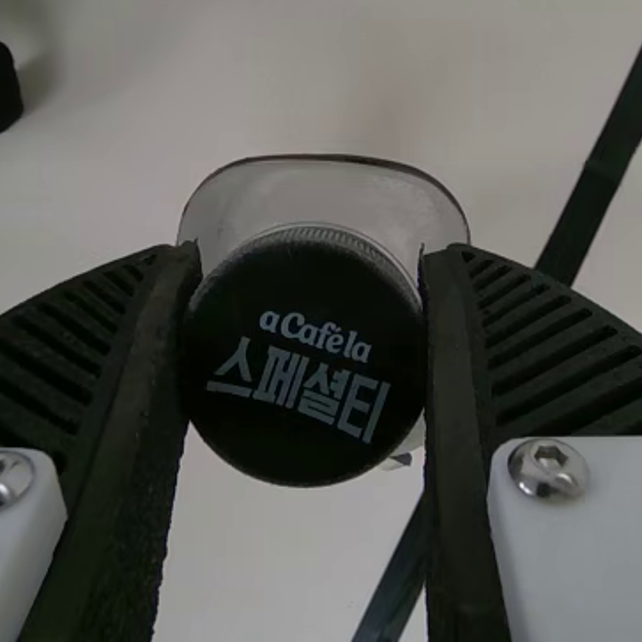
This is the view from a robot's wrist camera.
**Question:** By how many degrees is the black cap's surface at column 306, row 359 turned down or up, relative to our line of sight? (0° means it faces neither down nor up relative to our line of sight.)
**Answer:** 15° down

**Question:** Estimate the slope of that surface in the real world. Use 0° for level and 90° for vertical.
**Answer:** 13°

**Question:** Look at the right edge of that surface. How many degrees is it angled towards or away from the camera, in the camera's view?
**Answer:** 7° towards

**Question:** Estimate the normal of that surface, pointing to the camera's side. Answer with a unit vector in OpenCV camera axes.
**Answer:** [-0.10, 0.20, -0.97]

